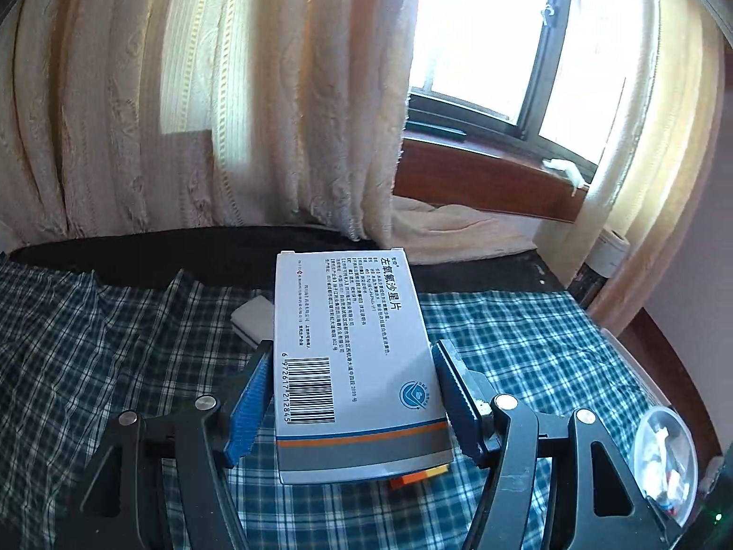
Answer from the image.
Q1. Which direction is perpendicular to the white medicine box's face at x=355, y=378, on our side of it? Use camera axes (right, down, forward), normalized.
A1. (0.15, -0.55, -0.82)

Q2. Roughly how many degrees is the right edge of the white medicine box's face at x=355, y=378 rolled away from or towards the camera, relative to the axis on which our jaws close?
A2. 6° away

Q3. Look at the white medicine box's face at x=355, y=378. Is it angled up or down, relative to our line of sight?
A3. up

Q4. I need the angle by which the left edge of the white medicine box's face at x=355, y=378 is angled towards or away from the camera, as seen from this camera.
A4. 7° towards

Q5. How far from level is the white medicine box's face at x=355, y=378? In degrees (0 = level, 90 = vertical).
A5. 15°

